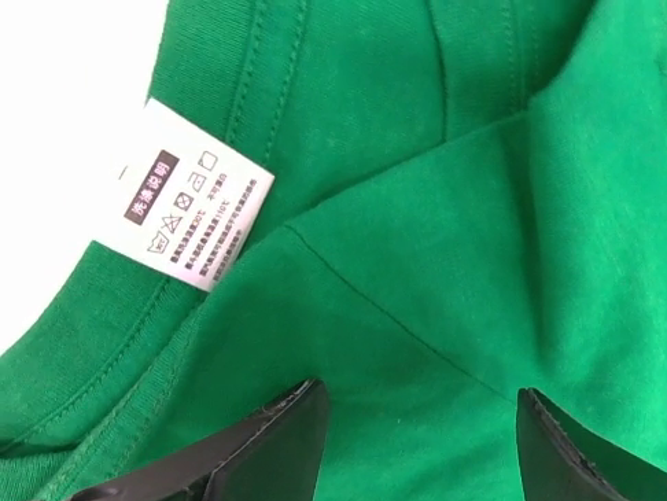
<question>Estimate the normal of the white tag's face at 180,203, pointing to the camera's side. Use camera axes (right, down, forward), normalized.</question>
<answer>(0.17, 0.25, -0.95)</answer>
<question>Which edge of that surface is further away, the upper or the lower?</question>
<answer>lower</answer>
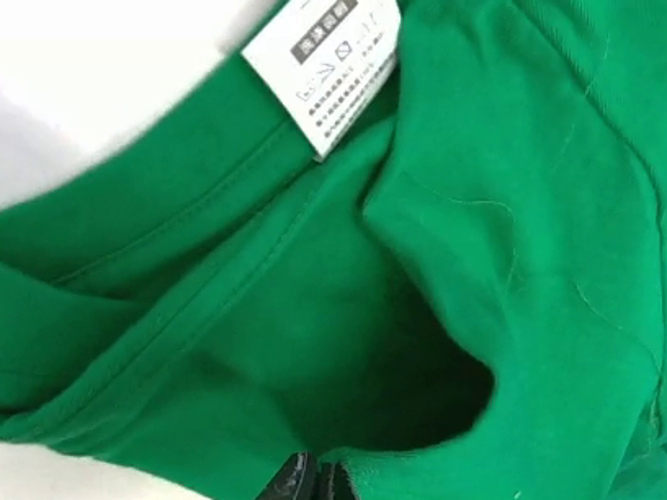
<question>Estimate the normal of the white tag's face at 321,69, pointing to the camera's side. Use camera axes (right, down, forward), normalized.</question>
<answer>(0.51, 0.34, -0.79)</answer>
